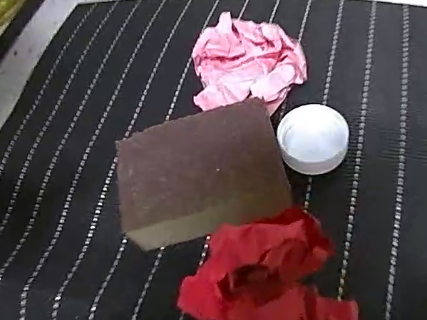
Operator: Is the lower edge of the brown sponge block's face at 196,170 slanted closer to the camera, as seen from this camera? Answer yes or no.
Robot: Yes
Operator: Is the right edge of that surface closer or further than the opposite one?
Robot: Closer
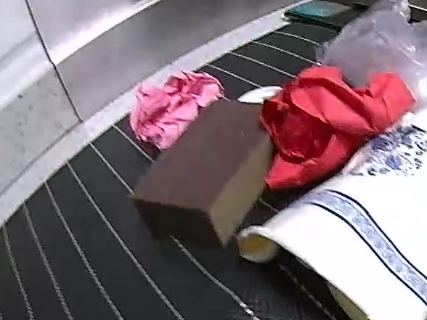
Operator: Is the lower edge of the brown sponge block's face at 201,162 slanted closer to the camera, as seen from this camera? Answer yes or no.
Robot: Yes
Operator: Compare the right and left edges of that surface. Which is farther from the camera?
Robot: Left
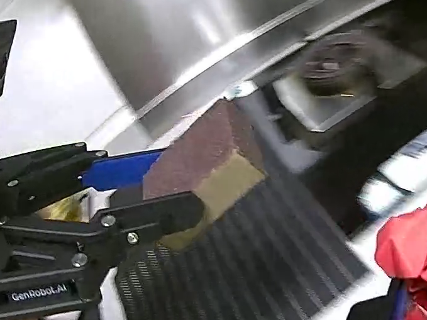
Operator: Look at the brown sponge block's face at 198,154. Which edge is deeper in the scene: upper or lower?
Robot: Upper
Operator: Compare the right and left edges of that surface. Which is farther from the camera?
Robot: Left
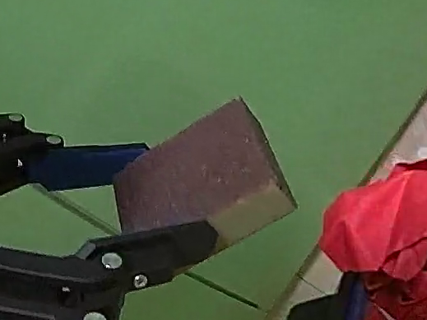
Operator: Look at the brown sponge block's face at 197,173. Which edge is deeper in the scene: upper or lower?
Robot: Upper
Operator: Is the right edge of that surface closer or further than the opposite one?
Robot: Closer
